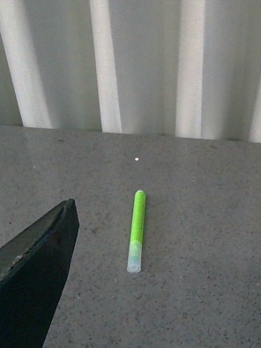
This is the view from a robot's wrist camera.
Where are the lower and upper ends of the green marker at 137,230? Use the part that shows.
133,272 and 140,190
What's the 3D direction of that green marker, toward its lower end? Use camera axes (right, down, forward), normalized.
(-0.08, 0.62, -0.78)
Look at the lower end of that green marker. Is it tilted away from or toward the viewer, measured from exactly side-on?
Toward.
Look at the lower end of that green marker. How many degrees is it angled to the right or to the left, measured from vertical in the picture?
Left by 5°.
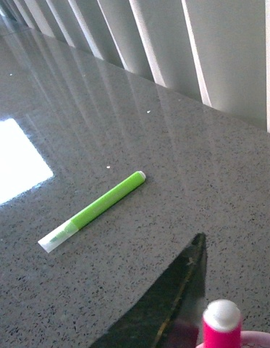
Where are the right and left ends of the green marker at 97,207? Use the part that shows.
143,173 and 43,247
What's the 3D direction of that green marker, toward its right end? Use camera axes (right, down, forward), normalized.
(0.77, -0.58, 0.27)
